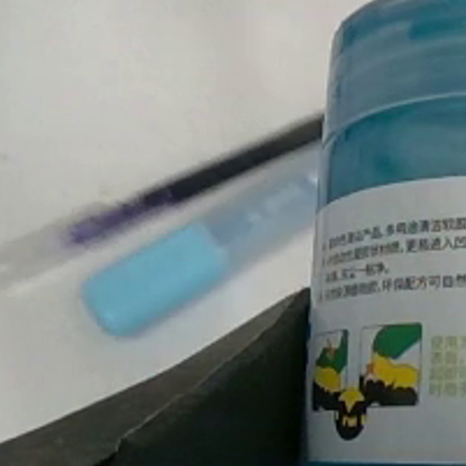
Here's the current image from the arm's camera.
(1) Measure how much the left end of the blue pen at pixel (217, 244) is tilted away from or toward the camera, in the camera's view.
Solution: toward the camera by 4 degrees
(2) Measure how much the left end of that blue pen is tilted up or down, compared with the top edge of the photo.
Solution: down by 32 degrees
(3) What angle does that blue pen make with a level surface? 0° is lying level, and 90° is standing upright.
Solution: 4 degrees
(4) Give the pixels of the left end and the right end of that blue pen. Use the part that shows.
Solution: (95, 320) and (329, 173)
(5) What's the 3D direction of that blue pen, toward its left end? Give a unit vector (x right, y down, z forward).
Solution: [-0.83, 0.55, -0.09]
